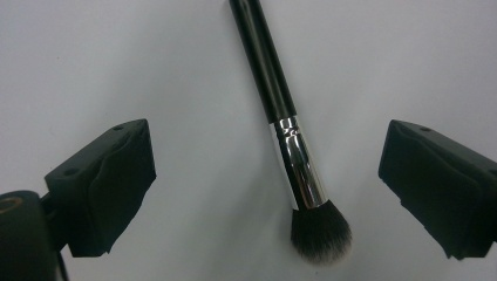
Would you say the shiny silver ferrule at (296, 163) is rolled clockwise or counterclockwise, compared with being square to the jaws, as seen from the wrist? Counterclockwise
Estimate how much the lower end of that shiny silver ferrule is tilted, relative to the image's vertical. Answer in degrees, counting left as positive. -18
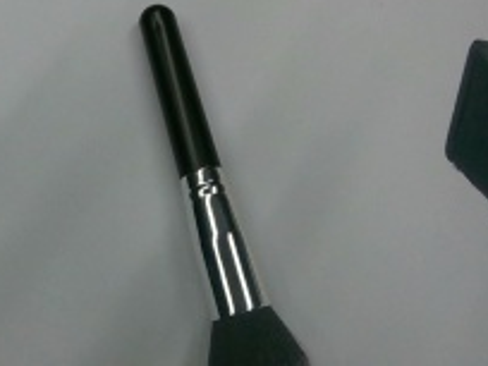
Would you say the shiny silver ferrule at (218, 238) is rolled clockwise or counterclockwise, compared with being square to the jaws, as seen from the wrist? Counterclockwise
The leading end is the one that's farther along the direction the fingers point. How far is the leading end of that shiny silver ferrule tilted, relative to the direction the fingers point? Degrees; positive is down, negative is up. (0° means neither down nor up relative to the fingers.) -44
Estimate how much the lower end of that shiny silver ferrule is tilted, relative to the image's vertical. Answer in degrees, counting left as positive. -15
